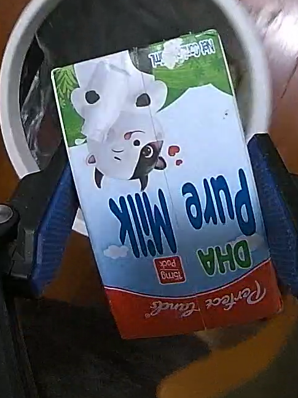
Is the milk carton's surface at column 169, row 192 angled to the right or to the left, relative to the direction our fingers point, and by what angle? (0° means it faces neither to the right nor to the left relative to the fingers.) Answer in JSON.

{"direction": "left", "degrees": 6}

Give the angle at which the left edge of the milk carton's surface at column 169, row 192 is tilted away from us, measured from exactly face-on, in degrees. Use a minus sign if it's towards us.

5

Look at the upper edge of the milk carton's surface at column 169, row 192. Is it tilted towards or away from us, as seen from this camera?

Towards.

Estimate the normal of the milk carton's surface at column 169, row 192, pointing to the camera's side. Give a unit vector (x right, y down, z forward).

[-0.14, 0.17, -0.98]

